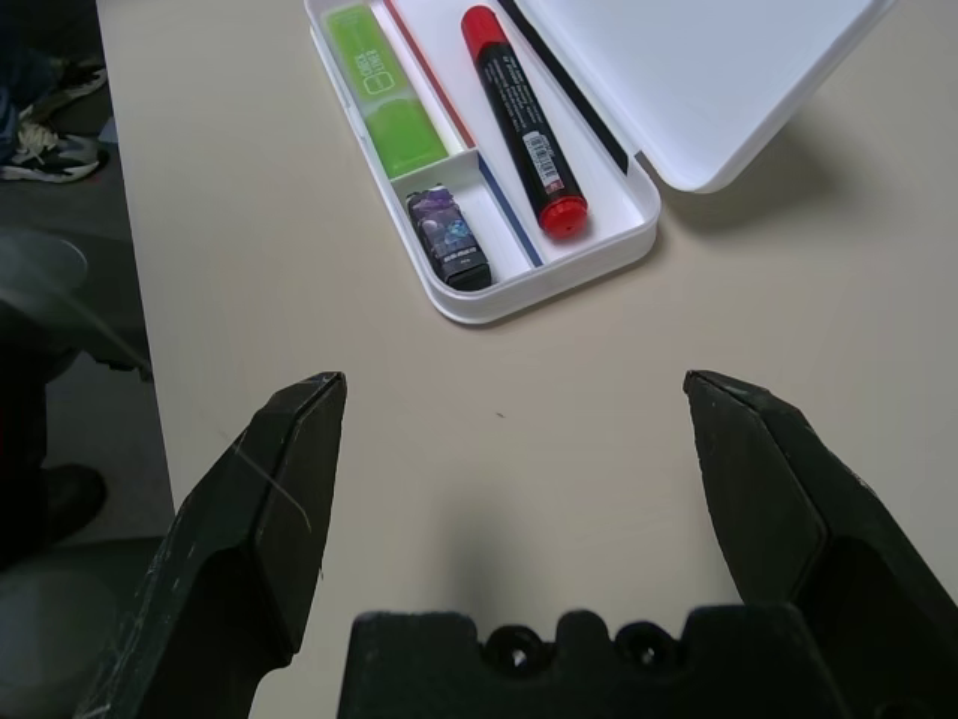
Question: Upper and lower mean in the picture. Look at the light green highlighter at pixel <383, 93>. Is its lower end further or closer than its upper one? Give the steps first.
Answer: Ends: lower <423, 169>; upper <338, 8>
Axis, upper to lower (right, down, forward): [0.39, 0.81, -0.43]
Result: closer

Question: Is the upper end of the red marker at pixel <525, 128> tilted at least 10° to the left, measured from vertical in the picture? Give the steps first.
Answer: Ends: upper <473, 7>; lower <572, 237>
Result: yes

